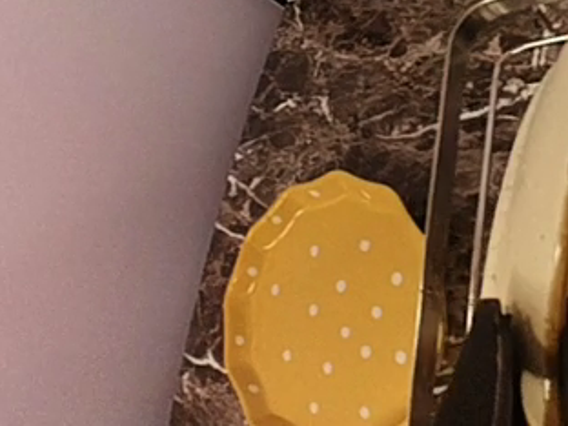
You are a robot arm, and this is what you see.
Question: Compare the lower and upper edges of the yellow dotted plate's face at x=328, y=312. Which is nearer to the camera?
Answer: The lower edge.

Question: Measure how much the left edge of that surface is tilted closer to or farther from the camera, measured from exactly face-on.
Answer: 45° farther from the camera.

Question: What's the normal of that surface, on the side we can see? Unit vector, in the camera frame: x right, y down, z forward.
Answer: x=-0.74, y=-0.24, z=-0.63

